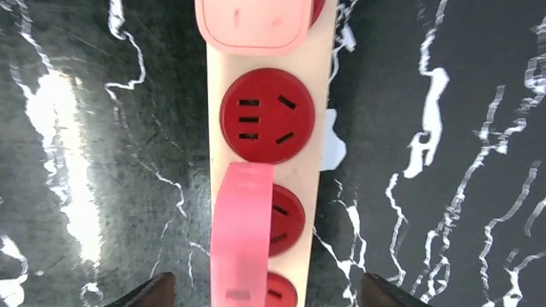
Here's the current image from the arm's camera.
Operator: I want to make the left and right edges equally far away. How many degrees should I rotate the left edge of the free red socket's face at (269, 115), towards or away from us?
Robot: turn it away from us by 6°
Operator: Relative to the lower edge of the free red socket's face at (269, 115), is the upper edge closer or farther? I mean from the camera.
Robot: closer
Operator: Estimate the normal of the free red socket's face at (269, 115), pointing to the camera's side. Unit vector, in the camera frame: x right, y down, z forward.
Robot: [0.11, 0.31, -0.95]
